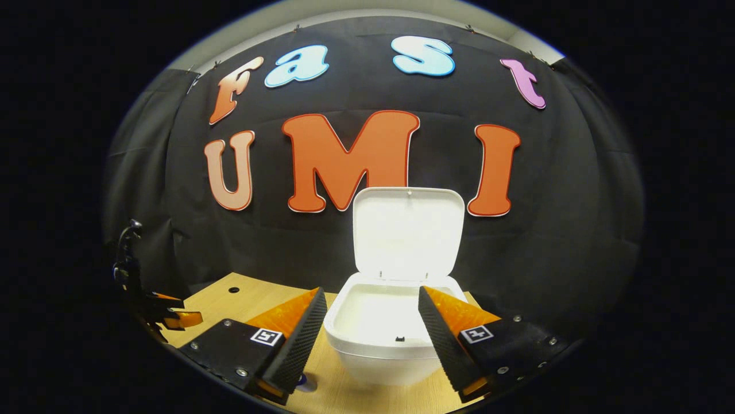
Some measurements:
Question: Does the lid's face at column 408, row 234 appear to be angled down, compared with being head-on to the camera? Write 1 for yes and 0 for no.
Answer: 1

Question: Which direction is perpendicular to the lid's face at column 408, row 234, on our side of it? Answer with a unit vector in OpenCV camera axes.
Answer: x=-0.23, y=0.16, z=-0.96

